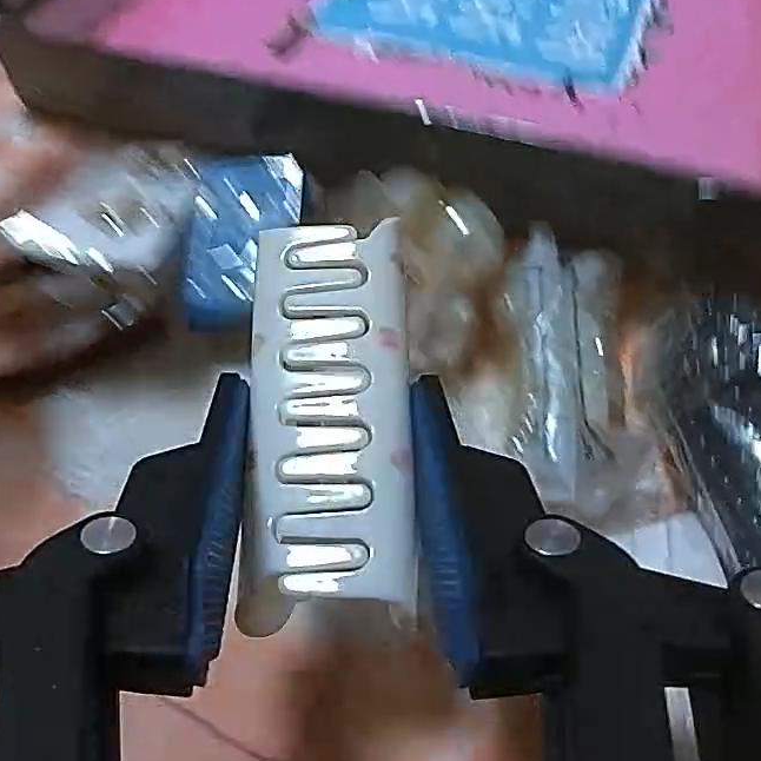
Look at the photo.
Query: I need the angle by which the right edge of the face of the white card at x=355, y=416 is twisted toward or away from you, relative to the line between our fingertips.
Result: Toward by 5 deg
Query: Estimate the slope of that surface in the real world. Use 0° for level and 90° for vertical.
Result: 10 deg
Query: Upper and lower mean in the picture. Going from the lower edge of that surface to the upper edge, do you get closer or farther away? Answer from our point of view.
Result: Farther away
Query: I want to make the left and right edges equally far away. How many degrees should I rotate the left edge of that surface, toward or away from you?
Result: Turn it toward me by 3 deg
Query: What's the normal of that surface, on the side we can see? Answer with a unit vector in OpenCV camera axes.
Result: [-0.01, -0.36, -0.93]
